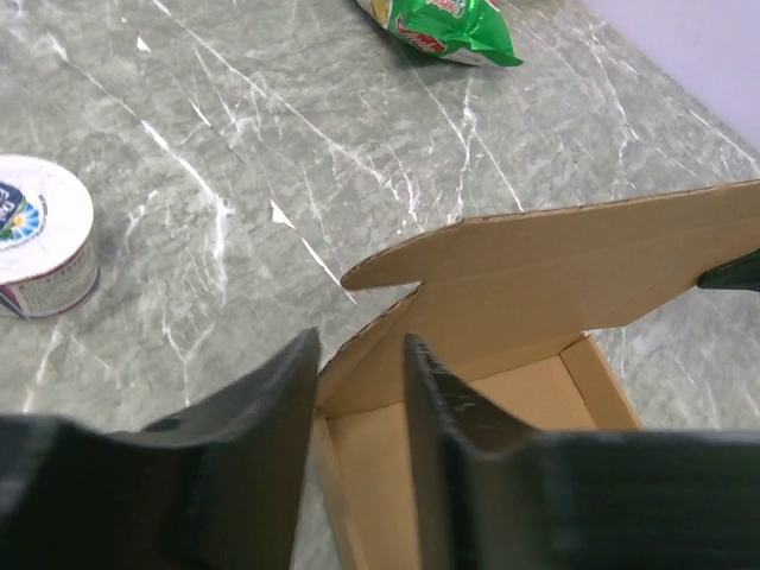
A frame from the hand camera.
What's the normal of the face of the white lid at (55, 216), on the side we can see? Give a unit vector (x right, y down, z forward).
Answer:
x=0.25, y=-0.42, z=-0.87
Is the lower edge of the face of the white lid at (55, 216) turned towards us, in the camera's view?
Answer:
yes
